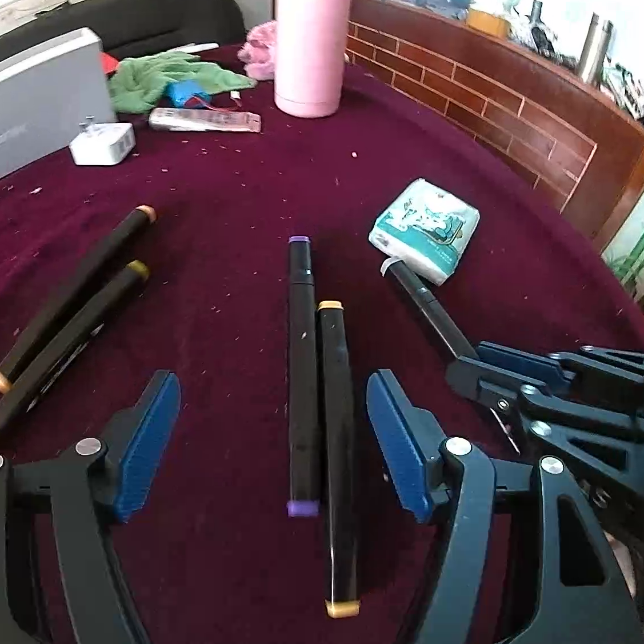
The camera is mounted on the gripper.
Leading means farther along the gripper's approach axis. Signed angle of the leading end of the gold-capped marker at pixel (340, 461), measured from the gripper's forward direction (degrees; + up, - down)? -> 34
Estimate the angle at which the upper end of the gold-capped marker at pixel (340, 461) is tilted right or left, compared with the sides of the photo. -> Left by 2 degrees.
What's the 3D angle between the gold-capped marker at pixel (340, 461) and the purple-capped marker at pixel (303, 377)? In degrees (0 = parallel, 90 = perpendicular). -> 4 degrees.
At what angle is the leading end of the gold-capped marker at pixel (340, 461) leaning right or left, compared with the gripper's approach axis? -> Right by 3 degrees.
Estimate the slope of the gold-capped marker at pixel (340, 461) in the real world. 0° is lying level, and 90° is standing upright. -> 4 degrees.
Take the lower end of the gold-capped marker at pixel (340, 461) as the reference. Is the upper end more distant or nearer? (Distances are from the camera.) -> More distant.
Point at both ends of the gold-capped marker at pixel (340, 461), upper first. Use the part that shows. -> (330, 300) and (340, 618)
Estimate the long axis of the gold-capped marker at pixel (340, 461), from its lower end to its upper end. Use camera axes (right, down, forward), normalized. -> [-0.05, -0.82, 0.57]
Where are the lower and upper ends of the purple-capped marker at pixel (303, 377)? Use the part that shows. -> (305, 517) and (297, 236)
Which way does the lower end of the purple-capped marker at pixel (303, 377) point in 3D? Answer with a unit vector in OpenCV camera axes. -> [0.07, 0.85, -0.52]
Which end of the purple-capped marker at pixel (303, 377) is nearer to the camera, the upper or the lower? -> Lower.
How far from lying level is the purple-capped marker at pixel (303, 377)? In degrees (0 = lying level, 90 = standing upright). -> 1 degree.
